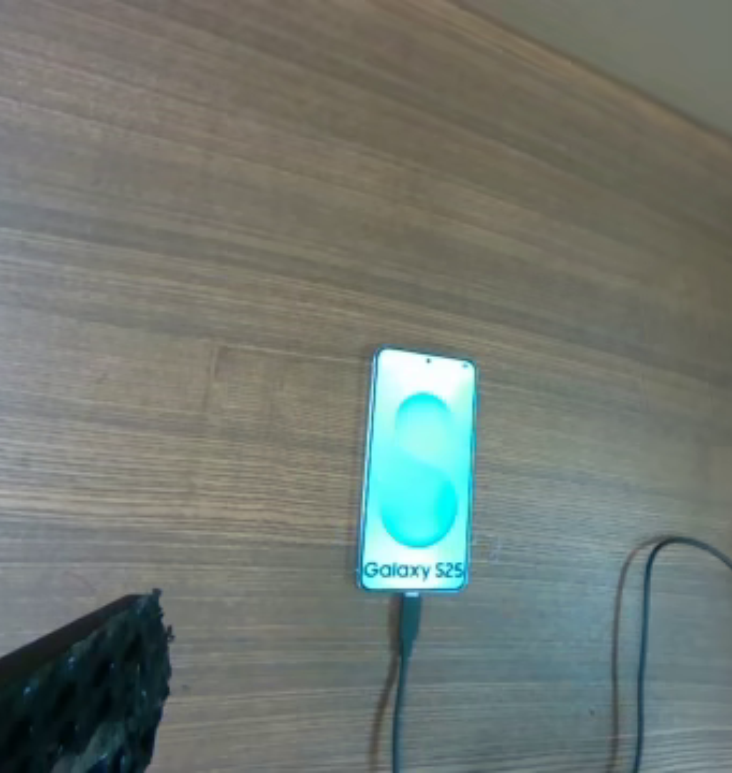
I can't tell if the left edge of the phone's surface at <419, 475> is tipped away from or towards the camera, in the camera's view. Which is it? Towards.
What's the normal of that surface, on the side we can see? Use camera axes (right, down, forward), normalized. (0.31, -0.15, -0.94)
